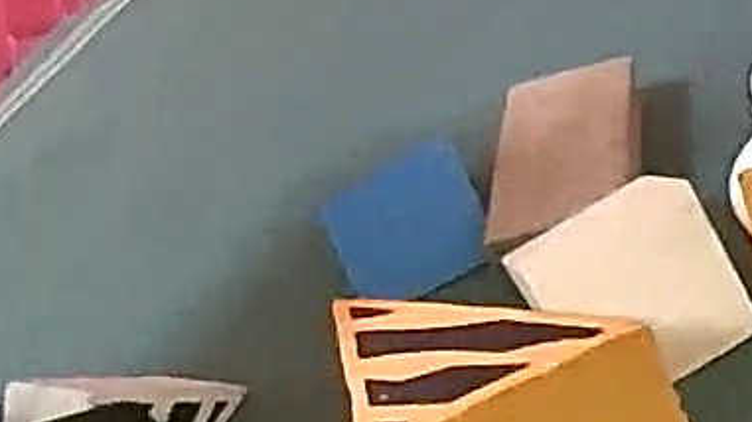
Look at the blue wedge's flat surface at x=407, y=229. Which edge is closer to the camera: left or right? Right.
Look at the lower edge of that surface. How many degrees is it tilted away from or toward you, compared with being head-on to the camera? Toward by 13 degrees.
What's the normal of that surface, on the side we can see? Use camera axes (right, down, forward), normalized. [-0.25, -0.23, -0.94]
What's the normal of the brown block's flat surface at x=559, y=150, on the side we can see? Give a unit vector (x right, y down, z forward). [-0.42, -0.78, -0.47]
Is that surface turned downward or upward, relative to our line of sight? Up.
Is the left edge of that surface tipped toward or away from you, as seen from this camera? Away.
